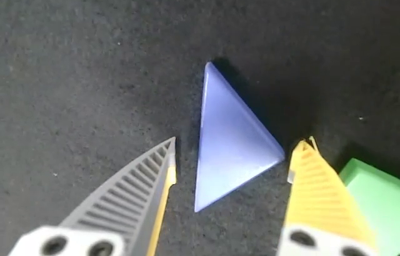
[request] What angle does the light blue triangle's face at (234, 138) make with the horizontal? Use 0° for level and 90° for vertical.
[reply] 2°
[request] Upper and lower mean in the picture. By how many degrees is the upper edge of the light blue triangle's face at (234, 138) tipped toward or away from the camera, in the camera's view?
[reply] toward by 27°
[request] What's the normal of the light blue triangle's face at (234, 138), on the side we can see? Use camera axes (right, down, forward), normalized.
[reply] x=-0.13, y=0.43, z=-0.90
